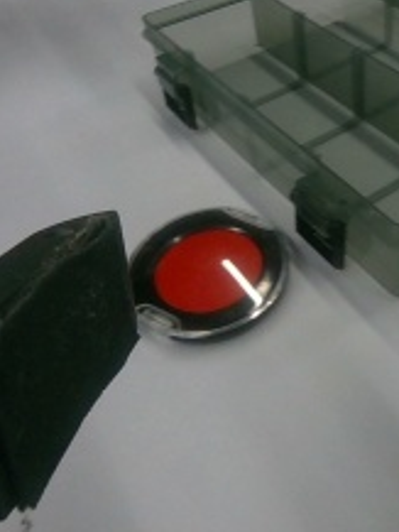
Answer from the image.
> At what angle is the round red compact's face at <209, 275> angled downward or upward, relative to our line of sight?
37 degrees up.
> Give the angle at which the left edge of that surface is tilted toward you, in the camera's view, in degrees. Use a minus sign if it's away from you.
-15
